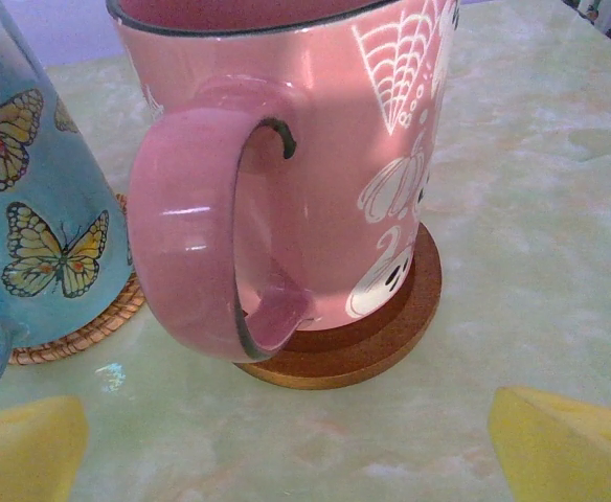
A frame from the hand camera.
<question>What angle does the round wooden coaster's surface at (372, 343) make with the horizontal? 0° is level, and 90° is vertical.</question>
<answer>1 degree</answer>
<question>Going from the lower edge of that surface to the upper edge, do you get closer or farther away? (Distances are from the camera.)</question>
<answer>farther away</answer>
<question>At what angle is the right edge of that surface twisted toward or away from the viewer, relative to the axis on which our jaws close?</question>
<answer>6 degrees toward</answer>
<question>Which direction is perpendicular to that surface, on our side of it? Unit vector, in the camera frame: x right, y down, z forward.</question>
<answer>[-0.07, -0.62, -0.78]</answer>
